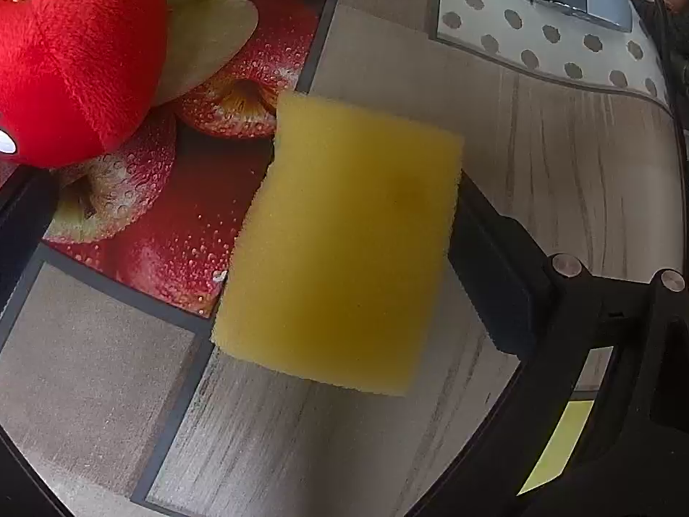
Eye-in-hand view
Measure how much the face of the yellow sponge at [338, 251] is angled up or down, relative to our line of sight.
10 deg up
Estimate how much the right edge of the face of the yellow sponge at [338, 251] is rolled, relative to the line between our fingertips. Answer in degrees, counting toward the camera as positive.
0
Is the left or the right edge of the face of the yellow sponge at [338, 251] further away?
right
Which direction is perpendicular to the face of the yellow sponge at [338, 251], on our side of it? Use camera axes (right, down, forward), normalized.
(0.23, -0.16, -0.96)
